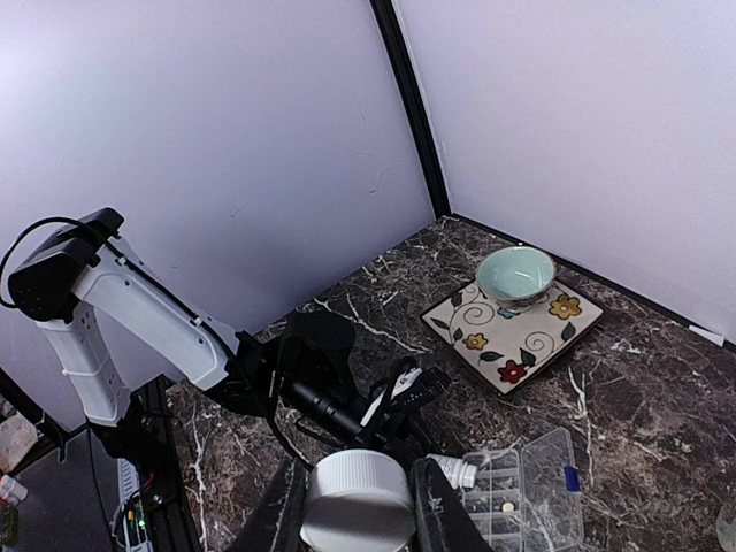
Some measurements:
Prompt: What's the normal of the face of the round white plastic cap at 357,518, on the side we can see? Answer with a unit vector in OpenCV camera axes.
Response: [0.04, 0.27, -0.96]

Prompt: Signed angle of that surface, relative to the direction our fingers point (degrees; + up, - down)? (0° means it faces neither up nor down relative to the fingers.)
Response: 10

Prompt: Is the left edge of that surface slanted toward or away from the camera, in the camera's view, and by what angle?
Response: Toward by 2 deg.

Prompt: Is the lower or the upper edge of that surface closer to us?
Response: Upper.

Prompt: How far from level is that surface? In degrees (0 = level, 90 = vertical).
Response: 71 deg.

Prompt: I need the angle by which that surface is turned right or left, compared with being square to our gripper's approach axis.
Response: Right by 1 deg.

